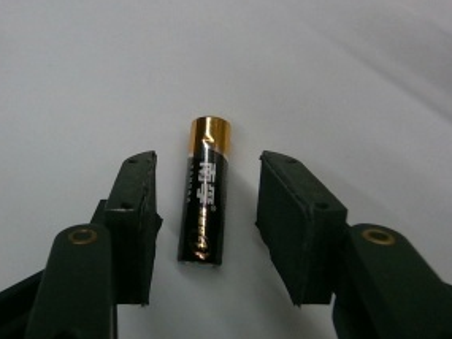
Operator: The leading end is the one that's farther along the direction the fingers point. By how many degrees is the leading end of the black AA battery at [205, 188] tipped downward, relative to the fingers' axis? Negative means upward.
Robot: -51
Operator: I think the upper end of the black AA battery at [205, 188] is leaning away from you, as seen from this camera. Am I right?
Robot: yes
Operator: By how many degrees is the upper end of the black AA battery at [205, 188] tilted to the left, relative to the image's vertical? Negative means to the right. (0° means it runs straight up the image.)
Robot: -5
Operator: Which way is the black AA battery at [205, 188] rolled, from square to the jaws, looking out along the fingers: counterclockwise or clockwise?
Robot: CW
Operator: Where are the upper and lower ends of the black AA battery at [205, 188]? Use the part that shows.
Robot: [212, 116] and [199, 263]
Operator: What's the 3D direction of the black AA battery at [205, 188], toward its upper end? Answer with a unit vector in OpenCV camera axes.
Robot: (0.07, -0.94, 0.34)
